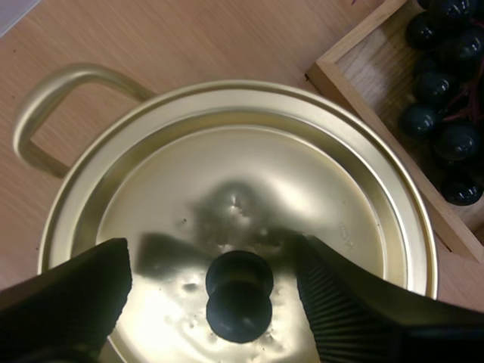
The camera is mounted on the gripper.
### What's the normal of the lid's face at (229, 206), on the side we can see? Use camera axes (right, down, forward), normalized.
(-0.02, 0.05, -1.00)

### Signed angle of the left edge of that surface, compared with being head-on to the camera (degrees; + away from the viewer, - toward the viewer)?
3

